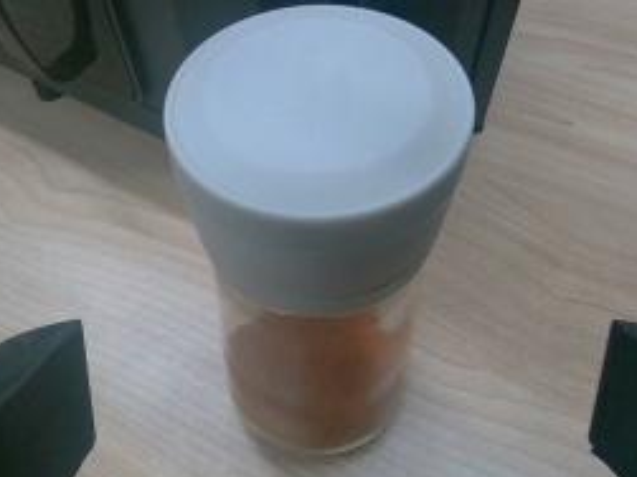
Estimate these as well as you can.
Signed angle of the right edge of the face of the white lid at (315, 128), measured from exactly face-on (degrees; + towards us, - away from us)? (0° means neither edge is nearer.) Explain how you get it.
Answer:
Normal (right, down, forward): [0.00, -0.58, -0.81]
Result: 0
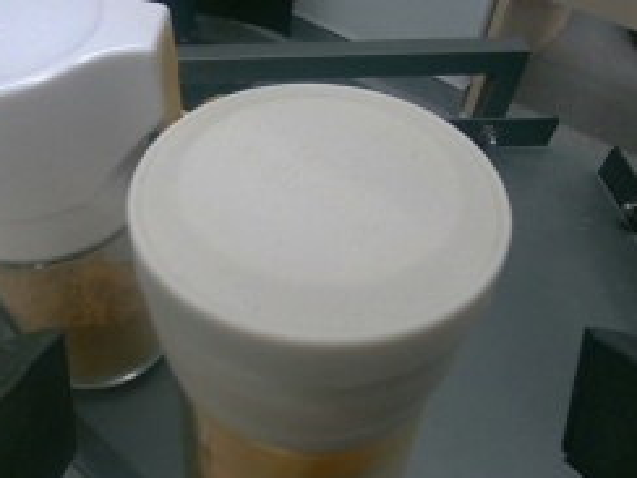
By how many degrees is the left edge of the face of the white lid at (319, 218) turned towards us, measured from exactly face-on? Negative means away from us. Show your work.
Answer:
Normal (right, down, forward): [0.07, -0.68, -0.73]
Result: 5
